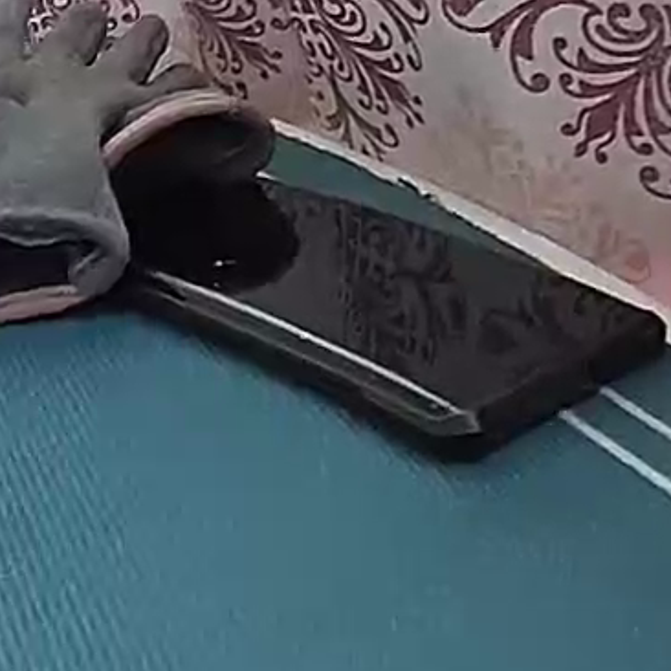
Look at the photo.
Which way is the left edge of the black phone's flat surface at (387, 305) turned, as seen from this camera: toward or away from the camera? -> Away from the camera.
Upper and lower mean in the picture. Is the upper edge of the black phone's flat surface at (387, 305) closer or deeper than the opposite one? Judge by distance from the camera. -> Deeper.
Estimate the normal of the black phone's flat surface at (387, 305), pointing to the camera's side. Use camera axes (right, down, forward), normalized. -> (-0.10, -0.88, -0.46)
